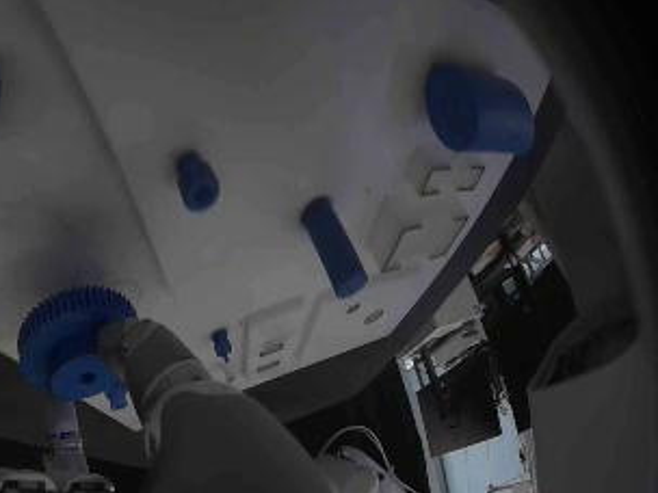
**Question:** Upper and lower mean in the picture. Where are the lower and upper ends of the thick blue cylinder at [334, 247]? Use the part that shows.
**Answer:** [355, 292] and [311, 204]

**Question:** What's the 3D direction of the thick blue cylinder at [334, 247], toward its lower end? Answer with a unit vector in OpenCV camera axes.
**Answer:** [0.47, 0.77, -0.44]

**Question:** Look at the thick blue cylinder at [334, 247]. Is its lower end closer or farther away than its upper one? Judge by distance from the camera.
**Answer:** Closer

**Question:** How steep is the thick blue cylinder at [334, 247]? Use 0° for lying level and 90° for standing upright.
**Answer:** 88°

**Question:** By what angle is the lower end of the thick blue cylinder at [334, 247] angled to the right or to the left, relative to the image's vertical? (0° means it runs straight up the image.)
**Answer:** To the right by 27°

